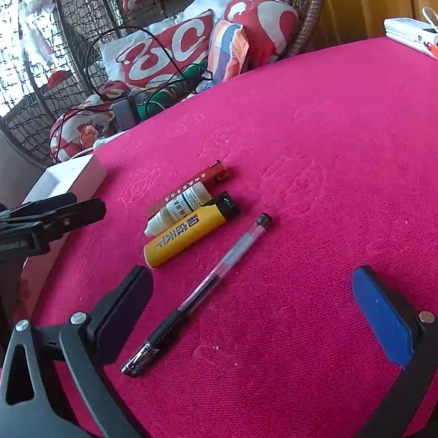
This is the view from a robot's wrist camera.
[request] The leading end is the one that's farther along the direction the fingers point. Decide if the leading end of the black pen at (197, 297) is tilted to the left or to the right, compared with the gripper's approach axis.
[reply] right
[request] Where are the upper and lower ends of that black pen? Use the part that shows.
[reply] (267, 214) and (126, 376)
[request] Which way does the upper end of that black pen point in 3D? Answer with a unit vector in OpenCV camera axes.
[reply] [0.65, -0.72, 0.22]
